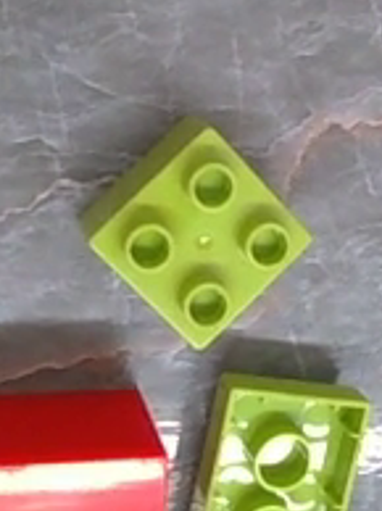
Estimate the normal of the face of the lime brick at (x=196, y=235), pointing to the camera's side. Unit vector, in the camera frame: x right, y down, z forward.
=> [0.21, 0.24, -0.95]
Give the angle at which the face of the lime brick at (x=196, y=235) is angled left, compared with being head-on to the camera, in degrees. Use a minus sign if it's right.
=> -13
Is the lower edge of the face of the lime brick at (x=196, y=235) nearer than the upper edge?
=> No.
